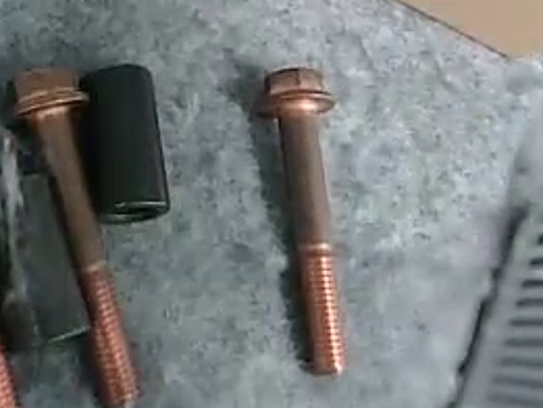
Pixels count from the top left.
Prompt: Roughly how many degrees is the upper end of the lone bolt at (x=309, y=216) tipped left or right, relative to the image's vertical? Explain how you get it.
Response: Ends: upper (x=292, y=68); lower (x=328, y=375)
Result: 7 deg left

